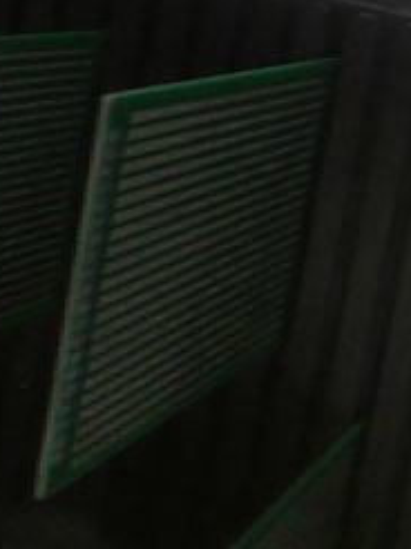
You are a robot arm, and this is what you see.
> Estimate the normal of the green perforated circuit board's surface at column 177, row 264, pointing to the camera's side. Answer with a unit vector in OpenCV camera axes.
[0.84, 0.34, -0.43]
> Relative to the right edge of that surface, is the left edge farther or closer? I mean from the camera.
closer
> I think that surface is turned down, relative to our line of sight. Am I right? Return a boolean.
true
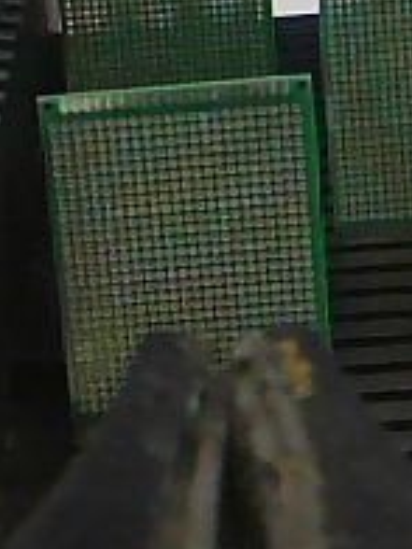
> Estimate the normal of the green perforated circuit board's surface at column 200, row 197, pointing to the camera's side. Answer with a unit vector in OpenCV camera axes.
[-0.01, 0.34, -0.94]
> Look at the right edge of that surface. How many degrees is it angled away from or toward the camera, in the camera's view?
toward by 1 degree
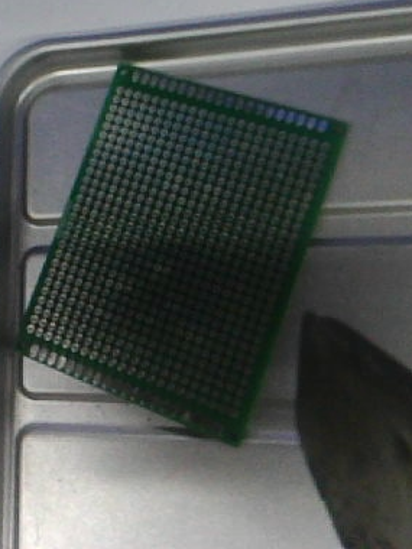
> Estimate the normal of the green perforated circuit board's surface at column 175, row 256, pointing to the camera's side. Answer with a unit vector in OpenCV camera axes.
[-0.10, -0.08, -0.99]
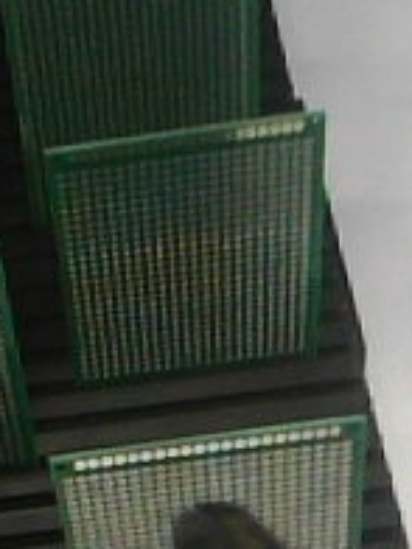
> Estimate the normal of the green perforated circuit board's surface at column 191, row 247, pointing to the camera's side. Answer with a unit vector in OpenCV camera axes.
[0.19, 0.70, -0.69]
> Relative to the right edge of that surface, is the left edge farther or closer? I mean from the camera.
closer
